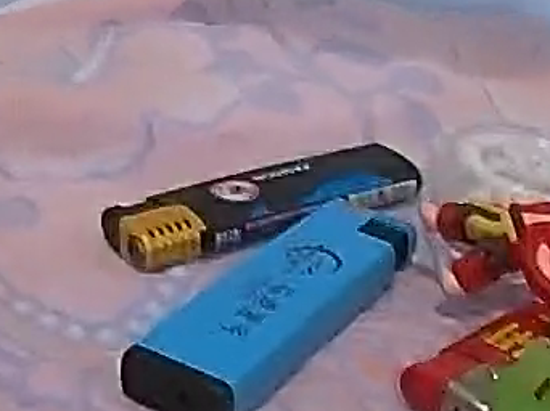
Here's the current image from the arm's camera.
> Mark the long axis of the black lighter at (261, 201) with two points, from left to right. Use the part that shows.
(110, 256) and (414, 154)
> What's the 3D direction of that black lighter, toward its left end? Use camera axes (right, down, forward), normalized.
[-0.79, 0.27, -0.56]
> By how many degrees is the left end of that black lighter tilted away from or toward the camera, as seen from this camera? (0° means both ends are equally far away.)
toward by 34°
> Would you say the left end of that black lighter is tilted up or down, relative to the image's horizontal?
down
